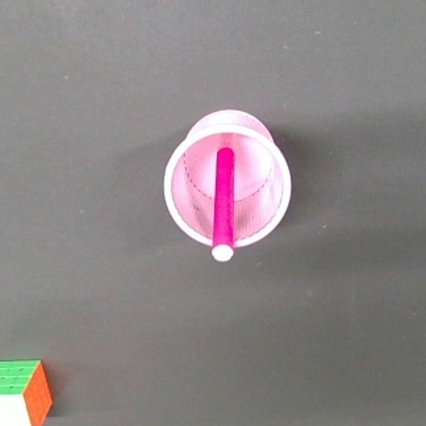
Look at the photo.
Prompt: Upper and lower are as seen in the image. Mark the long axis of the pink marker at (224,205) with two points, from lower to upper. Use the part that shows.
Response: (222,261) and (225,147)

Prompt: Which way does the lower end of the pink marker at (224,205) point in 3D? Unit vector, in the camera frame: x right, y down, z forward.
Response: (-0.03, 0.76, -0.65)

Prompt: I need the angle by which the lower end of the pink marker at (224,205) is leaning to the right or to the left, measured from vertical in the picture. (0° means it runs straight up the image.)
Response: left by 1 deg

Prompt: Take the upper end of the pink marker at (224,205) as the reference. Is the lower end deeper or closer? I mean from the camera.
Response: closer

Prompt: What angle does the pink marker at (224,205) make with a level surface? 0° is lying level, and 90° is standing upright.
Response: 59 deg

